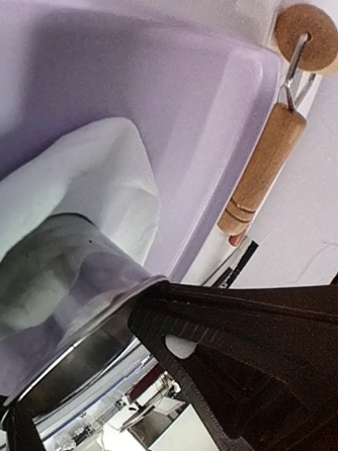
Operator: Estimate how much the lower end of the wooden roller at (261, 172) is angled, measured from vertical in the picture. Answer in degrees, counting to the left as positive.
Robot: 28
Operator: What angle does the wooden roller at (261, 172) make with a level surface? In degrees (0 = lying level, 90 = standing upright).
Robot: 2 deg
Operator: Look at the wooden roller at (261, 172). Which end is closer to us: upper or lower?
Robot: the upper end
